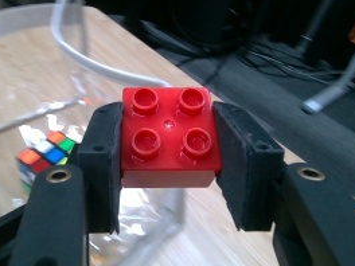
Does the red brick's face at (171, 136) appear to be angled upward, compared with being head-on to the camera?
Yes.
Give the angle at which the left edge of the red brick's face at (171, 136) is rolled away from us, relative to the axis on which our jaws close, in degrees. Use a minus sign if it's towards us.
2
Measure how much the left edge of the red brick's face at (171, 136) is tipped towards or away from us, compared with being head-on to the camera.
3° towards us.
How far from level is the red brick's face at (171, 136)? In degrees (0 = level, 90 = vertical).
15°.
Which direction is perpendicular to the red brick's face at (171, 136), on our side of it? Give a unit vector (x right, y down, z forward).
(0.07, -0.50, -0.87)
